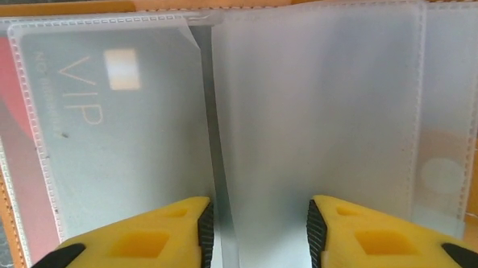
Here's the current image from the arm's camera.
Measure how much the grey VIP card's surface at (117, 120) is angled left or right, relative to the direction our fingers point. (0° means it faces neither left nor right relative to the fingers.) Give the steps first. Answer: Normal (right, down, forward): (-0.18, 0.39, -0.90)
Fingers: (0.06, -0.56, 0.83)
Result: 7° left
